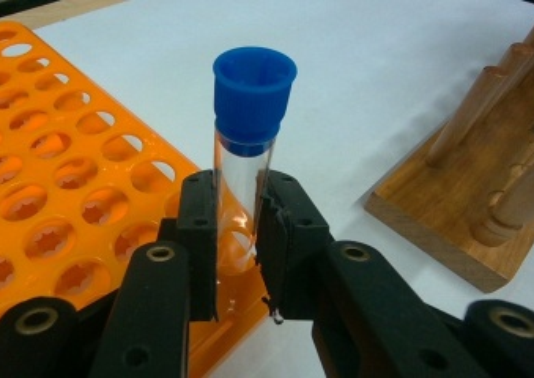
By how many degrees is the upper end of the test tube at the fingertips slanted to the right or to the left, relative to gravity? 2 degrees left
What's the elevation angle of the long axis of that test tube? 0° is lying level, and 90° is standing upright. 86 degrees
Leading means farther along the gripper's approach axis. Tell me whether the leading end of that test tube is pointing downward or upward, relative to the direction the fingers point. down
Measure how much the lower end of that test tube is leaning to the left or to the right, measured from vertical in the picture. 6 degrees left
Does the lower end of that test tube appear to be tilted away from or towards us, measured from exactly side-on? away
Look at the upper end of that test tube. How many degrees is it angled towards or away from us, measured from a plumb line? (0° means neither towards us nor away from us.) 4 degrees away
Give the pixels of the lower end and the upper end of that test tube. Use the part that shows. (232, 275) and (255, 47)
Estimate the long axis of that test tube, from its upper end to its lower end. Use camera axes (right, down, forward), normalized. x=-0.12, y=0.69, z=0.71
